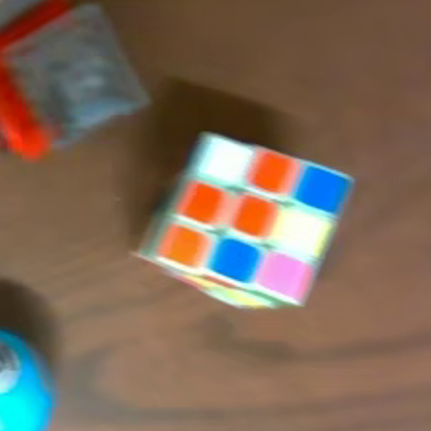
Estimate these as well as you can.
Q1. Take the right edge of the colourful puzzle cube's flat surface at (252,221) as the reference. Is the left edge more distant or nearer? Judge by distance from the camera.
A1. Nearer

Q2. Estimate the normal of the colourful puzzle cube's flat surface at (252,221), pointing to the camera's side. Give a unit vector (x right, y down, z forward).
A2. x=0.30, y=-0.10, z=-0.95

